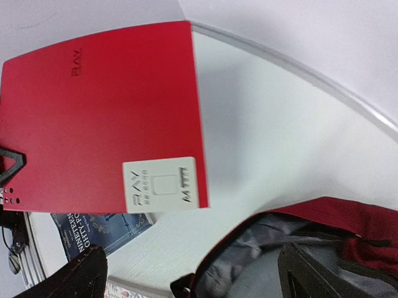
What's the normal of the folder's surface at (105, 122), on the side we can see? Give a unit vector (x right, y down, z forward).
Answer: x=0.01, y=-0.07, z=-1.00
